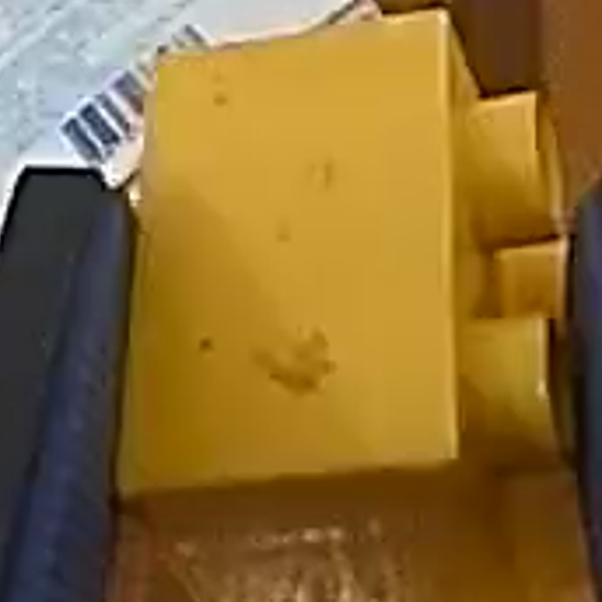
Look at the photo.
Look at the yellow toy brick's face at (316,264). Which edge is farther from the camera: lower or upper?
Upper
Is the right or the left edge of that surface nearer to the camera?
Right
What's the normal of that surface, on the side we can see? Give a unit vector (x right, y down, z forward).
x=-0.23, y=-0.39, z=-0.89
